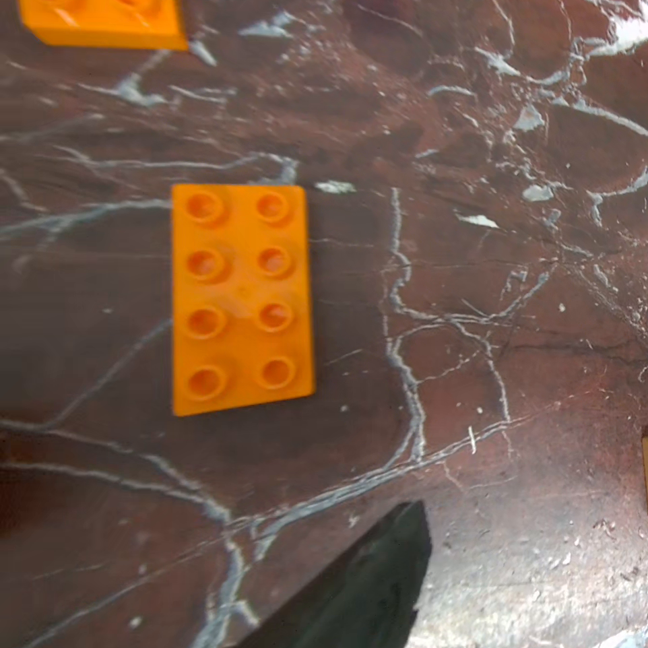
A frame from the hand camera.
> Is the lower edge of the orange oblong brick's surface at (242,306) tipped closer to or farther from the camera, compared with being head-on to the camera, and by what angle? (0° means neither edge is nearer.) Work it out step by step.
Normal (right, down, forward): x=-0.12, y=-0.05, z=-0.99
Result: closer to the camera by 5 degrees
